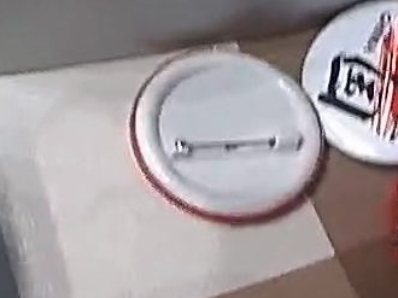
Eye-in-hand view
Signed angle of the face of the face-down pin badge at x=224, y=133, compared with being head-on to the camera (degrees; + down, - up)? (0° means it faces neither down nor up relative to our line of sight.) -27
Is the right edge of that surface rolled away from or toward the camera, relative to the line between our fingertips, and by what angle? 8° away
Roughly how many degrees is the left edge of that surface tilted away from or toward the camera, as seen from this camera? 13° toward
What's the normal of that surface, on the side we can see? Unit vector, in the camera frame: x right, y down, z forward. x=0.17, y=-0.42, z=-0.89
